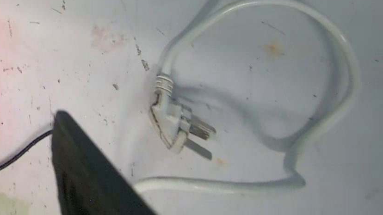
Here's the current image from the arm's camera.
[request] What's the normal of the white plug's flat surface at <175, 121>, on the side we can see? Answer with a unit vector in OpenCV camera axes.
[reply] [0.41, -0.12, -0.90]
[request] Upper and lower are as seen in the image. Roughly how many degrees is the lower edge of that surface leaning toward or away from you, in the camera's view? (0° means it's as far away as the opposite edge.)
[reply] 5° toward
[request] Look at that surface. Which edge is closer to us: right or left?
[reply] left
